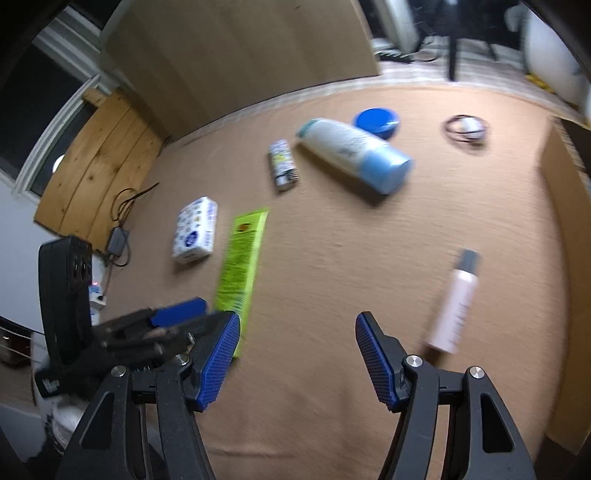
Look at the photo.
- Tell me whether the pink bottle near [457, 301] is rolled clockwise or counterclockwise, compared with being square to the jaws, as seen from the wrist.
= clockwise
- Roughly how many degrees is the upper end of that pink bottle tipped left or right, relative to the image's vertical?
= 17 degrees right
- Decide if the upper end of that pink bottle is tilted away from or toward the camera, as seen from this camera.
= away
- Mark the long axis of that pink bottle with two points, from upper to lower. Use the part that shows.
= [470, 250] and [439, 350]
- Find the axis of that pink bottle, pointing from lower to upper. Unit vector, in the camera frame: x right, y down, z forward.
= x=0.48, y=-0.84, z=0.26
